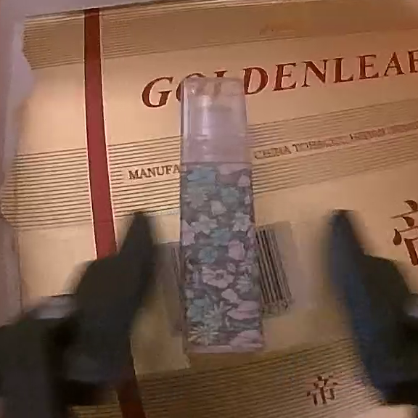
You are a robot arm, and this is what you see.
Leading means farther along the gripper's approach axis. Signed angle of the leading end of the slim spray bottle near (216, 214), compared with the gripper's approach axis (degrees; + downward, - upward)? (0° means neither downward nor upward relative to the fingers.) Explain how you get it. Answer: Ends: upper (212, 74); lower (222, 353)
Axis, lower to upper (right, down, forward): x=-0.02, y=-0.93, z=0.37
Fingers: x=0.06, y=-0.48, z=0.88
Result: -40
